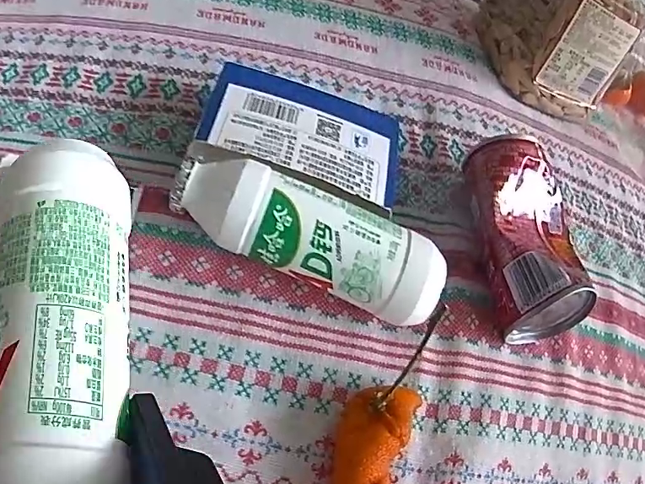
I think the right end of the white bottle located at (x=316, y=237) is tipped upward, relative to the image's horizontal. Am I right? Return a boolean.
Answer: False
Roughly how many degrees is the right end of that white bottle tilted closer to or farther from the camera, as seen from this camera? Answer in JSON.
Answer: {"direction": "farther", "degrees": 6}
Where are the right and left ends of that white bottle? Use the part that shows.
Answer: (x=440, y=297) and (x=187, y=184)
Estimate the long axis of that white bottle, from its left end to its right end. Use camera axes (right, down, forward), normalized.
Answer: (0.92, 0.38, 0.12)
